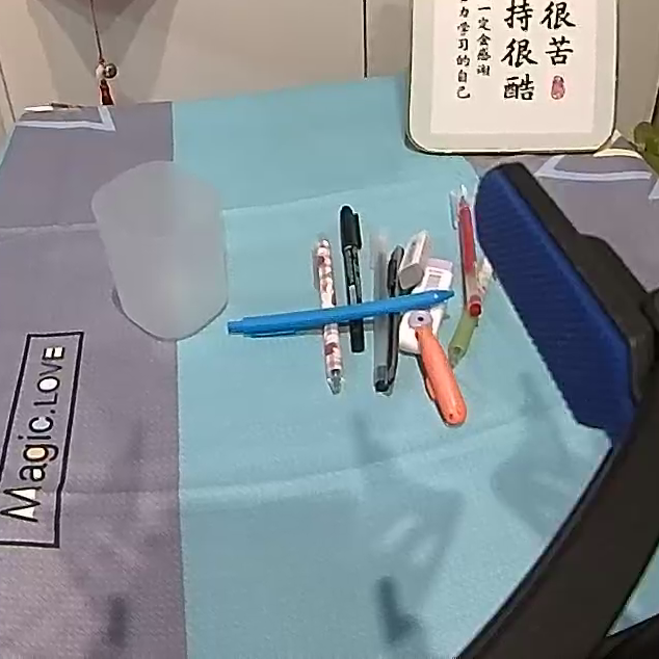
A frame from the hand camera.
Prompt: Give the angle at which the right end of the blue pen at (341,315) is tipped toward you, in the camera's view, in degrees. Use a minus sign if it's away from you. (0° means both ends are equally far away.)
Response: 0

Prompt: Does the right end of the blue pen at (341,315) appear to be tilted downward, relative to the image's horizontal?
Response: no

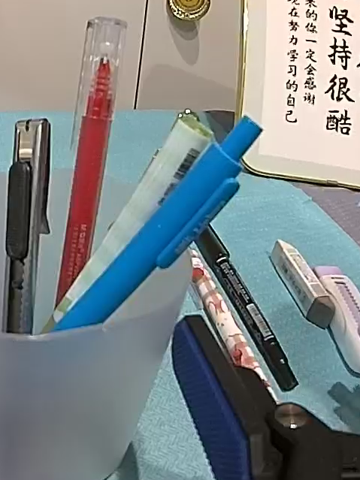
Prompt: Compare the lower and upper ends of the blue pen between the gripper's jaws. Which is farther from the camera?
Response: lower

